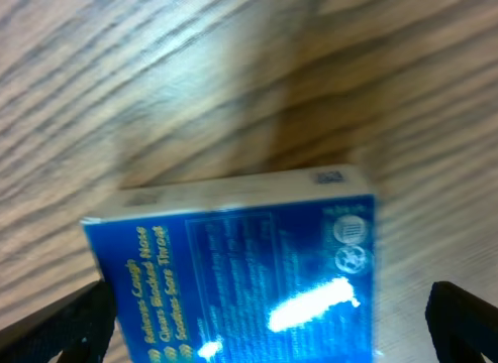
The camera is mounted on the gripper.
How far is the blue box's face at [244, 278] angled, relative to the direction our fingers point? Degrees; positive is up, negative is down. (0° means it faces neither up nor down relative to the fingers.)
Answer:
6
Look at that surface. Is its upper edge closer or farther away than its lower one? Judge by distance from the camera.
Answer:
Closer.
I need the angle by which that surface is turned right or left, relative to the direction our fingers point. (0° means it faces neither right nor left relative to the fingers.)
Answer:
1° right.
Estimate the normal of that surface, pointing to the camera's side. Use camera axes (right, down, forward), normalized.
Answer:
[-0.04, 0.33, -0.95]
